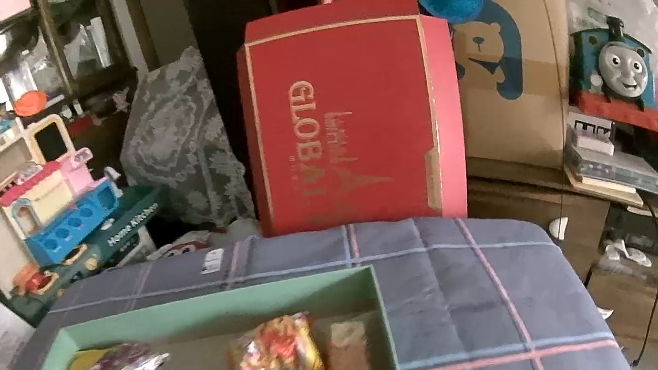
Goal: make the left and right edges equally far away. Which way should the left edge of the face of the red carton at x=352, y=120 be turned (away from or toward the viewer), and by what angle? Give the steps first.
Normal (right, down, forward): x=-0.24, y=0.14, z=-0.96
Result: turn it 10 deg toward the viewer
